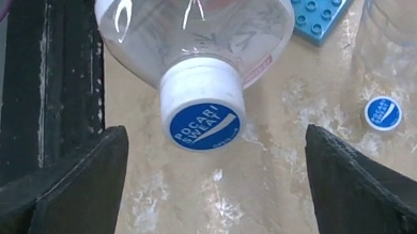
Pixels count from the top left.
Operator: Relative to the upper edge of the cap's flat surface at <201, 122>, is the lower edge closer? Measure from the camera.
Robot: No.
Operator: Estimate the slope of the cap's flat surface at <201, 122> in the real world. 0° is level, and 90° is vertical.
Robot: 60 degrees.
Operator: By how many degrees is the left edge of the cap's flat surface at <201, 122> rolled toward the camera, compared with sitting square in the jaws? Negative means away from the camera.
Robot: 6
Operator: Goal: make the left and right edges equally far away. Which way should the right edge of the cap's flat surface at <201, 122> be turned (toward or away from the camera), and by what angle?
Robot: Turn it 6 degrees toward the camera.
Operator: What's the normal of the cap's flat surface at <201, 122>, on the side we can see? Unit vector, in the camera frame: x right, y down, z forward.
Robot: [0.08, 0.72, -0.69]
